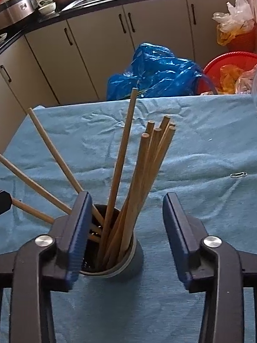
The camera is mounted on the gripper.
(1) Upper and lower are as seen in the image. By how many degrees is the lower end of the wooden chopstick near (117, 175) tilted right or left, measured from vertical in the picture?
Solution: Left by 12 degrees
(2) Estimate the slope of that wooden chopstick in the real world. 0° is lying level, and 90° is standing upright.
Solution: 49 degrees
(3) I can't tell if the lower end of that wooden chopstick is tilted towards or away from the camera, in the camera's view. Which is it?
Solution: Away from the camera
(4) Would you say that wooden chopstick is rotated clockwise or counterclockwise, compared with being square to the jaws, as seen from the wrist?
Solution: Clockwise
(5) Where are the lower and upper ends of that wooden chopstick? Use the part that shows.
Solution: (99, 262) and (135, 88)
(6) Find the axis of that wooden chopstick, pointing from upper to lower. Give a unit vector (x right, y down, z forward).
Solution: (-0.20, 0.91, 0.37)
